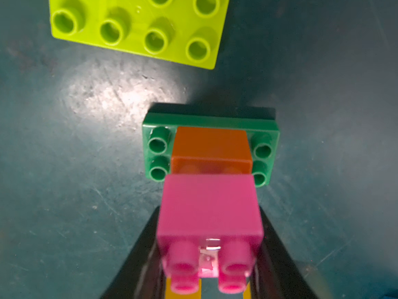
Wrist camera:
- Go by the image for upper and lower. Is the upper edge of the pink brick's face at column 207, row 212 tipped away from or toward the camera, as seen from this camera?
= away from the camera
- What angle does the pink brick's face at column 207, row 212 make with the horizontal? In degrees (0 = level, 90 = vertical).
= 81°
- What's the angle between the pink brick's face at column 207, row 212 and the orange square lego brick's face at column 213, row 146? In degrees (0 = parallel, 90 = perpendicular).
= 11°
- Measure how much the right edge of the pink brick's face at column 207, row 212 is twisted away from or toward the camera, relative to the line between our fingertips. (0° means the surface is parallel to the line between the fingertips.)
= away from the camera by 4°
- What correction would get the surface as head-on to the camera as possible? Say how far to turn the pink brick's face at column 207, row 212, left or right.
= turn it left by 6°
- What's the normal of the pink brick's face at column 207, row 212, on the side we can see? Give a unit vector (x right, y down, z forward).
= (0.07, -0.67, -0.74)
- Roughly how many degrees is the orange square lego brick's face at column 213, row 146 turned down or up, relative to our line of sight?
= up by 54°
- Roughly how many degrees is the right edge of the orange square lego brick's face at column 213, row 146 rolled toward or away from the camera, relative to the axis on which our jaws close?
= away from the camera by 3°
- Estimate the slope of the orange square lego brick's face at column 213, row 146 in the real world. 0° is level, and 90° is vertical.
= 88°
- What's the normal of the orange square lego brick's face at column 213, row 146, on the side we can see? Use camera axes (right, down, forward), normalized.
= (0.06, -0.80, -0.60)
